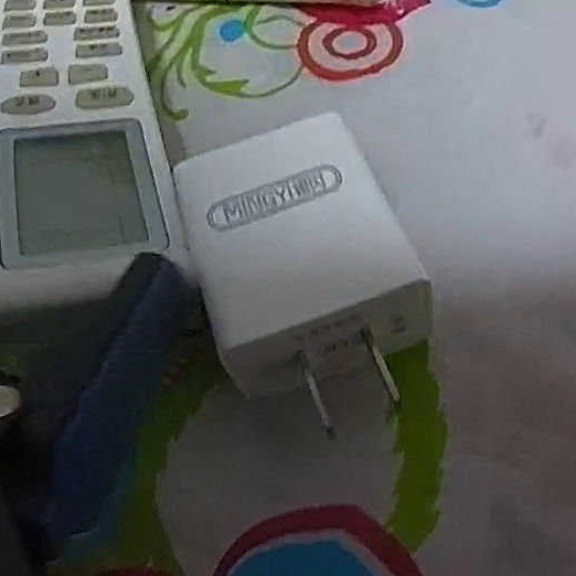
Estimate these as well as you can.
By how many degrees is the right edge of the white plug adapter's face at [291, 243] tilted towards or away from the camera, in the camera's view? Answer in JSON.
{"direction": "towards", "degrees": 12}
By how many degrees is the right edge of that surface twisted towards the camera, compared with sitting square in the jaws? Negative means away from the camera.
4
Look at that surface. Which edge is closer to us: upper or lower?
lower
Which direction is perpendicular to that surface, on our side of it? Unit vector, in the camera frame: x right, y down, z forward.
[-0.19, -0.47, -0.86]
